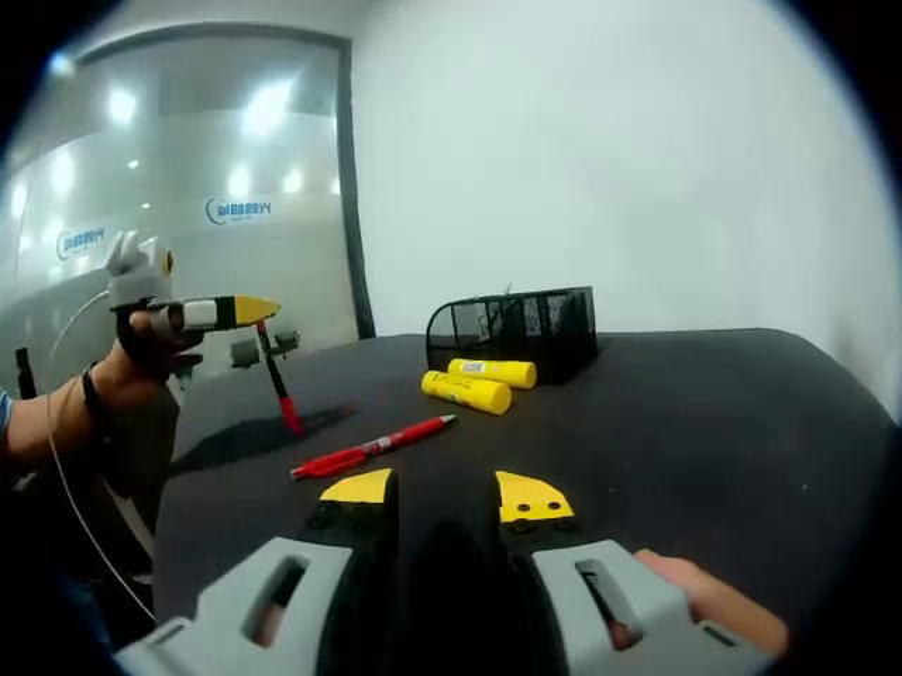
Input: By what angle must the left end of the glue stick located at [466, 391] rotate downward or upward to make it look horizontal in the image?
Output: Turn it down by 13 deg.
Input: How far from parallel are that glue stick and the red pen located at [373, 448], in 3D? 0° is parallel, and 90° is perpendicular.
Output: 85 deg.
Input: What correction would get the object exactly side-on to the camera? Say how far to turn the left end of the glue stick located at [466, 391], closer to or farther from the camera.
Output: Turn it closer to the camera by 46 deg.
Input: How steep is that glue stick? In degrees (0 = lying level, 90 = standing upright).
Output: 1 deg.
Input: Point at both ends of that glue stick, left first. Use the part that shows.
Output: [422, 380] and [510, 401]
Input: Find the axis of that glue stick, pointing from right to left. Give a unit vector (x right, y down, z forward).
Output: (-0.65, -0.03, 0.76)
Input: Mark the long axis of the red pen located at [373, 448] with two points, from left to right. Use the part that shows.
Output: [291, 476] and [454, 416]
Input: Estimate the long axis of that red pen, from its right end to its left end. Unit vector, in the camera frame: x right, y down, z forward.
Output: (-0.80, 0.20, -0.57)
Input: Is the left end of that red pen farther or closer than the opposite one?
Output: Closer.
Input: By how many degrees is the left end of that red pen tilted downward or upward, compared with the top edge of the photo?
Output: Down by 20 deg.
